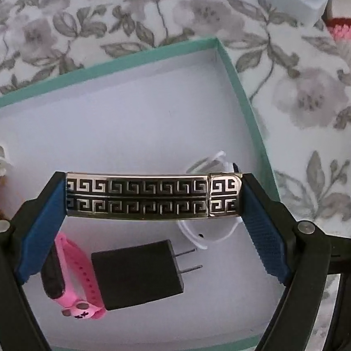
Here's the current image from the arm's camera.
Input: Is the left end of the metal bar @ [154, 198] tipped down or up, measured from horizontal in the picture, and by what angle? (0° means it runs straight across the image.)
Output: 0°
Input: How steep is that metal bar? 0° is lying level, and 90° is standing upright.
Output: 11°
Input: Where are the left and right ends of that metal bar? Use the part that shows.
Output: [65, 194] and [242, 194]
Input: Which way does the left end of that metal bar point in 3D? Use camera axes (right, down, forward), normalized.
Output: (-1.00, 0.01, -0.09)
